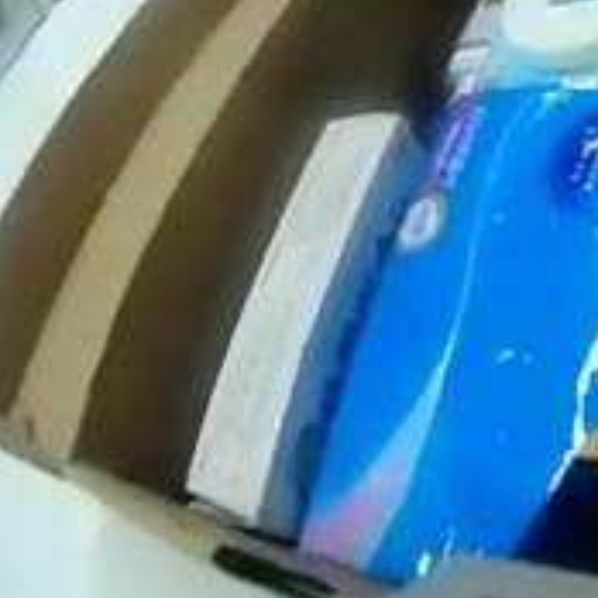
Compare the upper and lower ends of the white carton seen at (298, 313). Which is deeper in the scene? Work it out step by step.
Ends: upper (385, 111); lower (234, 520)
Axis, lower to upper (right, down, forward): x=0.39, y=-0.87, z=0.30
Result: the upper end

